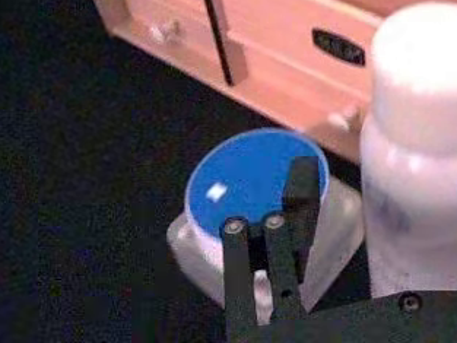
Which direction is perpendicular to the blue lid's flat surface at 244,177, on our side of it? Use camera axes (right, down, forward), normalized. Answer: x=-0.17, y=-0.62, z=-0.76
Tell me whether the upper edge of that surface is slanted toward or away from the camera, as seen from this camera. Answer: away
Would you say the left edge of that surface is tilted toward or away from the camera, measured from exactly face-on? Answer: away
